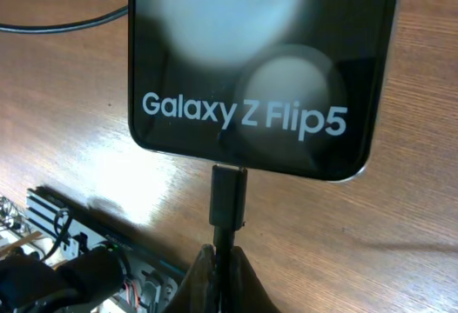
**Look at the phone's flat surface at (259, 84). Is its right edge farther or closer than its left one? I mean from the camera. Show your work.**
Normal (right, down, forward): x=-0.37, y=0.17, z=-0.91
Result: closer

